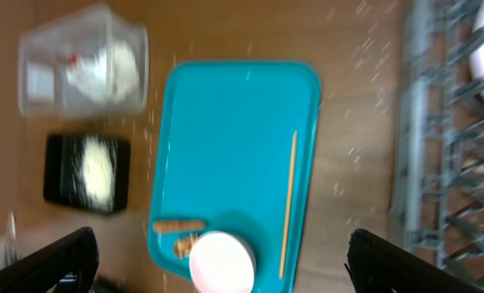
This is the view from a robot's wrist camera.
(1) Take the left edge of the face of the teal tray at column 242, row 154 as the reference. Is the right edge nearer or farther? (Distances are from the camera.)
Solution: Nearer
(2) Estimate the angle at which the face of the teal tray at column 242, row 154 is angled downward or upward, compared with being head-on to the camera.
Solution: 0°
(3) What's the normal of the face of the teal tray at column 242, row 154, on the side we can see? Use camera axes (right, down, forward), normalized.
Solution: (-0.39, -0.03, -0.92)
